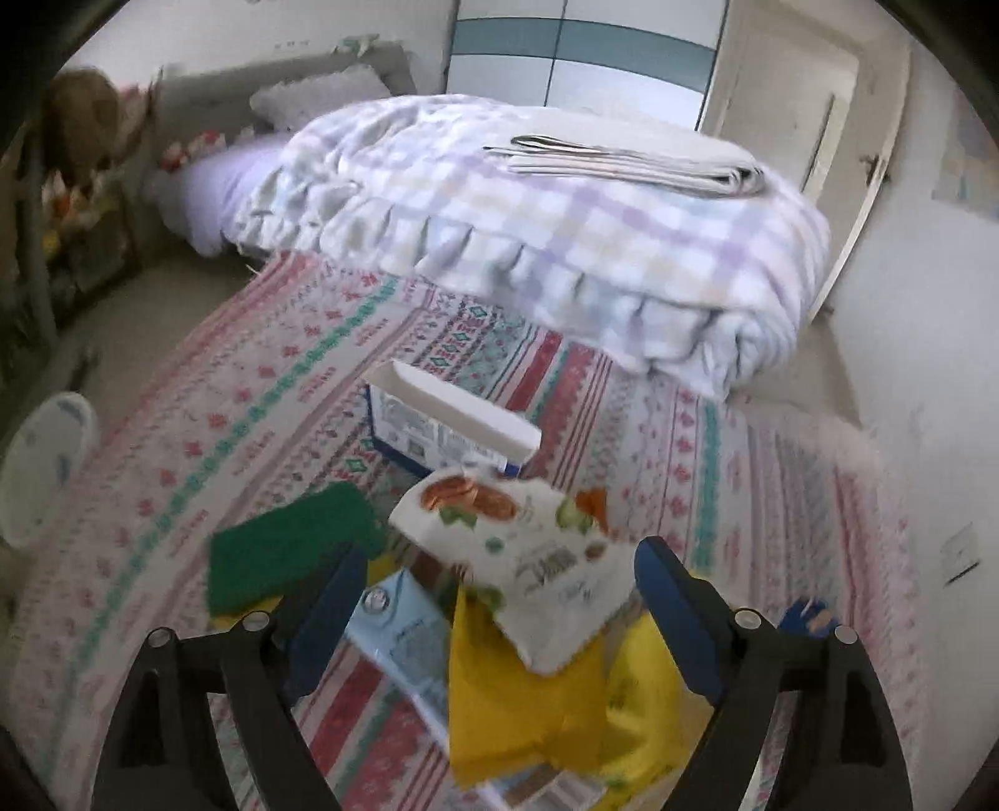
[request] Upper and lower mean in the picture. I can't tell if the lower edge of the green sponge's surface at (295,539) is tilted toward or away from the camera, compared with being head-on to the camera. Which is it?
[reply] toward the camera
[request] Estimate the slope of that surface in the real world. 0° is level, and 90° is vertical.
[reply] 20°
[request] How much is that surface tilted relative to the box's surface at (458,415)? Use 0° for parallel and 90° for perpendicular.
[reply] 33°
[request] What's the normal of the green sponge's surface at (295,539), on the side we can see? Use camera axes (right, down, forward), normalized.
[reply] [0.06, -0.89, -0.46]
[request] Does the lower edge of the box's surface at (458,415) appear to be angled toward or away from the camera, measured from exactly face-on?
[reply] toward the camera
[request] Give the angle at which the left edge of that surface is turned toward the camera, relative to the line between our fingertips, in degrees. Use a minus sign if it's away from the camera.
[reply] 4
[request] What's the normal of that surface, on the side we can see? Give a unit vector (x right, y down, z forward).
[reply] [0.06, -0.50, -0.87]
